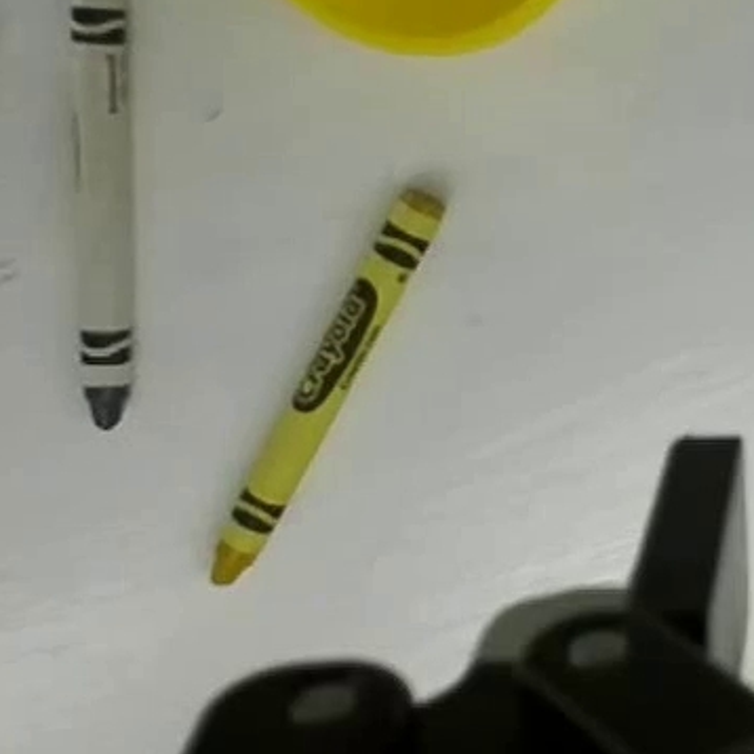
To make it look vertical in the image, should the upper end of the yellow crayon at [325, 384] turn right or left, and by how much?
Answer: Turn it 28° left
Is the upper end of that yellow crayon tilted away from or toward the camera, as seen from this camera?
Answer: Toward the camera
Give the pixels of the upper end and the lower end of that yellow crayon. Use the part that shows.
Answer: [427, 195] and [217, 585]
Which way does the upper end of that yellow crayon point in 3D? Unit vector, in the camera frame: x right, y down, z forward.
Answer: x=0.43, y=-0.85, z=-0.31
